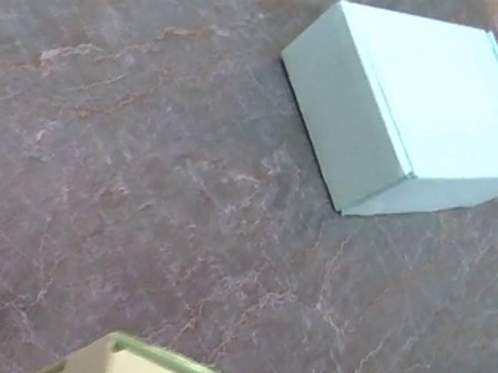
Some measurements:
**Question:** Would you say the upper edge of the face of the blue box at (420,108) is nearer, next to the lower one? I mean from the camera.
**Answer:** no

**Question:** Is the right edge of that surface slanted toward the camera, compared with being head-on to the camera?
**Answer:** no

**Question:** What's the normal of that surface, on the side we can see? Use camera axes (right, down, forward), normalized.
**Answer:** [0.68, -0.44, -0.59]

